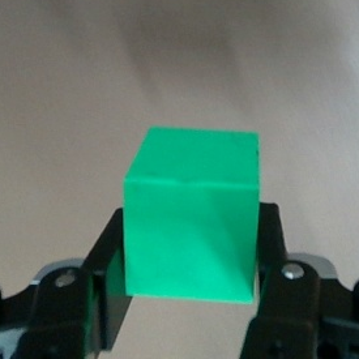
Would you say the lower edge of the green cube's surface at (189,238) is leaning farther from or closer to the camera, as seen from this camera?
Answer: farther
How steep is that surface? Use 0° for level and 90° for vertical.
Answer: 9 deg
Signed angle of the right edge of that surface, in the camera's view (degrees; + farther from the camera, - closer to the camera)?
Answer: -8
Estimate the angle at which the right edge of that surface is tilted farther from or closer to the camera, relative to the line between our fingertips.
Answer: 4 deg closer
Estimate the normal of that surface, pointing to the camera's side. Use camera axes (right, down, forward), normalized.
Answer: [-0.15, 0.30, -0.94]
